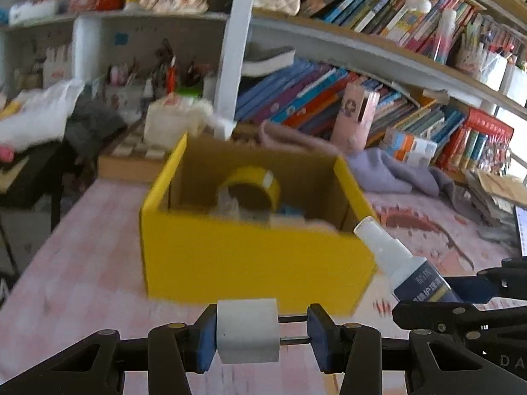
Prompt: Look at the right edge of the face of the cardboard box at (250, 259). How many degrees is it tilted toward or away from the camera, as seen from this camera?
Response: 0°

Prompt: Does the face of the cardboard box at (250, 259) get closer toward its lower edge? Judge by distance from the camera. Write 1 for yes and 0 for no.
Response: 0

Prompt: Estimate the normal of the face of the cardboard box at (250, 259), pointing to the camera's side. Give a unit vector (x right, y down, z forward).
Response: (0.03, 0.51, -0.86)

